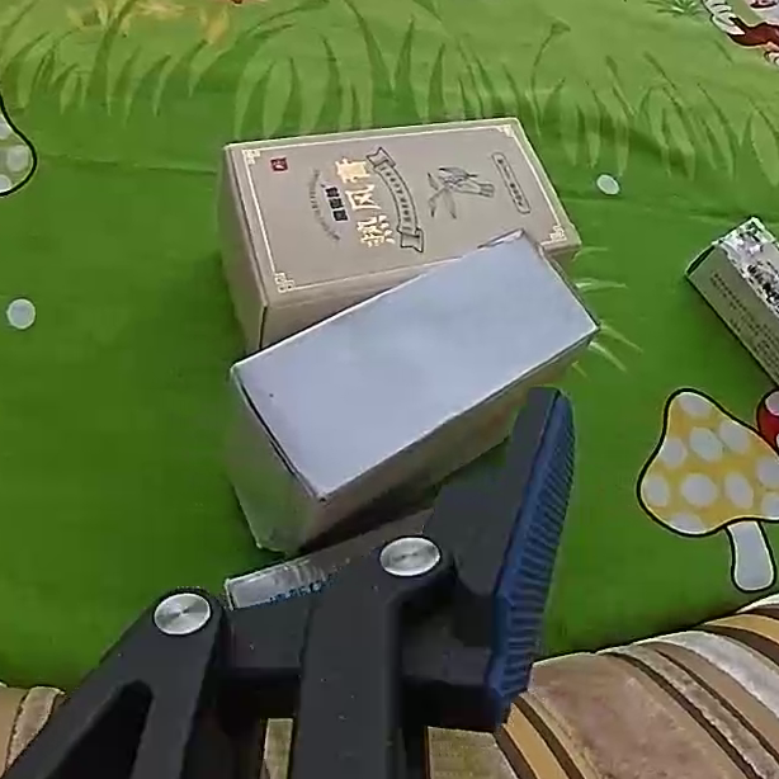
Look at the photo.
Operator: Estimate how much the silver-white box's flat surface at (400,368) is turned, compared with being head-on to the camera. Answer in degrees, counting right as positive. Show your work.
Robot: Normal (right, down, forward): x=0.22, y=-0.40, z=-0.89
Result: 15
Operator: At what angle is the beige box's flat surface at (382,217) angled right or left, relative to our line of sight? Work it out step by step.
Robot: Normal (right, down, forward): x=0.20, y=-0.41, z=-0.89
Result: right by 15 degrees
